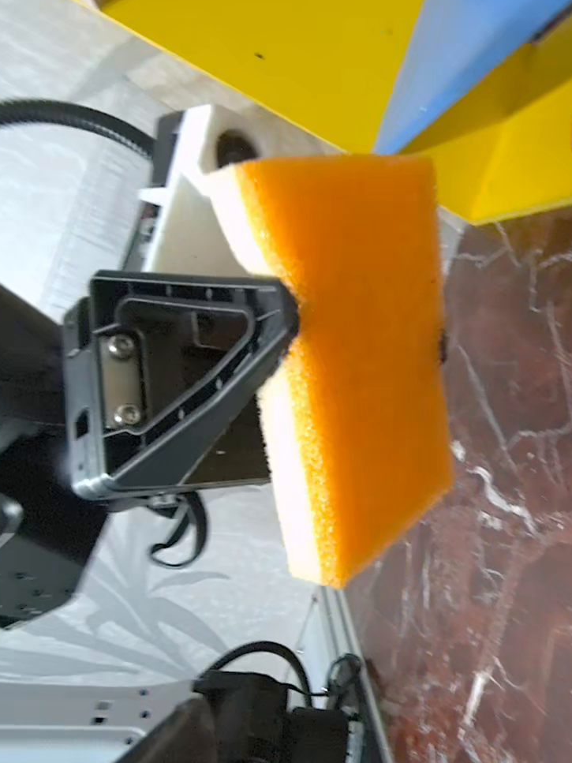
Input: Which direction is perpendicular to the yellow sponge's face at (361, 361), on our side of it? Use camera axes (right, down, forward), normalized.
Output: (0.53, 0.06, -0.85)
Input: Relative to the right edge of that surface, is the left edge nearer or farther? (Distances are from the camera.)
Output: Nearer
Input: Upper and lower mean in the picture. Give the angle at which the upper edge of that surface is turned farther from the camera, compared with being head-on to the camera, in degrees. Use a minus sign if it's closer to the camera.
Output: -3
